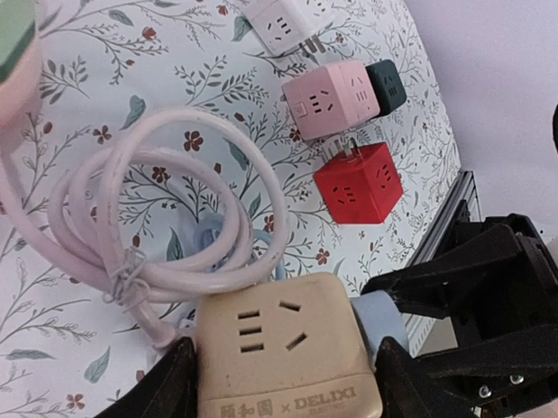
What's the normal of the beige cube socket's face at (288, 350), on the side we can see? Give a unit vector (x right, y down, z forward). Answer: [-0.09, -0.78, -0.61]
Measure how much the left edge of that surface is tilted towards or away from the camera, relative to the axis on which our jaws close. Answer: Away by 5 deg.
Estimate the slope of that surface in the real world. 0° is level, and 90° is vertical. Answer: 64 deg.
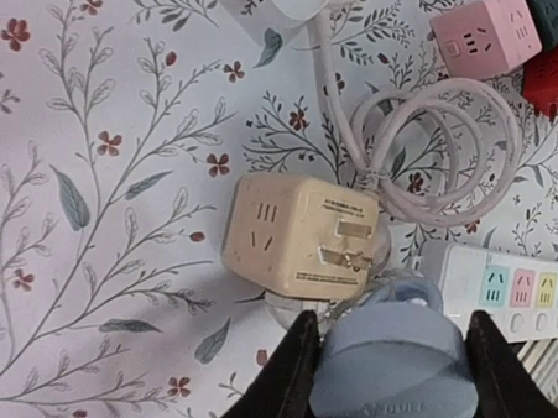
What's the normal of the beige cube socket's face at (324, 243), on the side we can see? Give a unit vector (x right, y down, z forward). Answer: [0.51, 0.08, -0.86]
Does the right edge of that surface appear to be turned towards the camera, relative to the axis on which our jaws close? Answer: No.
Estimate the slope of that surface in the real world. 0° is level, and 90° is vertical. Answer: 7 deg.
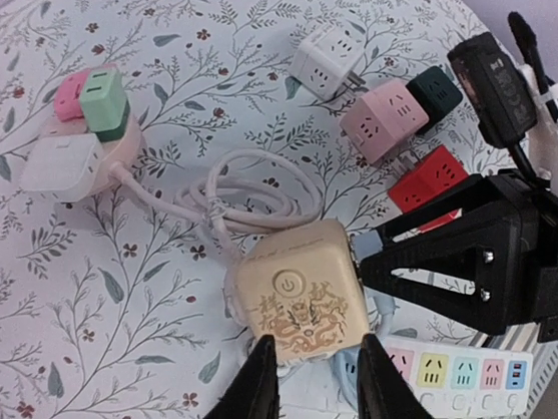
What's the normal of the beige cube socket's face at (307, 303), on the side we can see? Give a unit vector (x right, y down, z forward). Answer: [-0.16, 0.17, -0.97]
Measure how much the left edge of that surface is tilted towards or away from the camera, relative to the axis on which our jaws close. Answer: Away by 3 deg.
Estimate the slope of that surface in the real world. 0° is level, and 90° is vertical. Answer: 32 deg.
